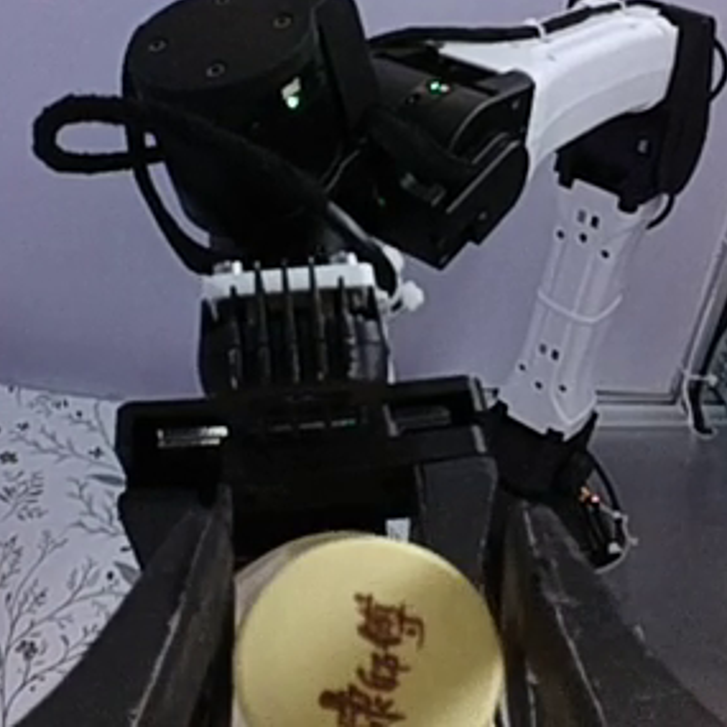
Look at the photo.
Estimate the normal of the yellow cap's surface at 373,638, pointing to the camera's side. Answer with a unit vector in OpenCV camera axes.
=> (0.08, -0.41, -0.91)
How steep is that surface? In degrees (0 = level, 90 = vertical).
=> 32 degrees
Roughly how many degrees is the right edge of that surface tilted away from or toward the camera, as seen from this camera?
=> away from the camera by 5 degrees
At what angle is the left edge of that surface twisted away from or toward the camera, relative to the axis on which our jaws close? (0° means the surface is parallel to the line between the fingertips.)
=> toward the camera by 5 degrees
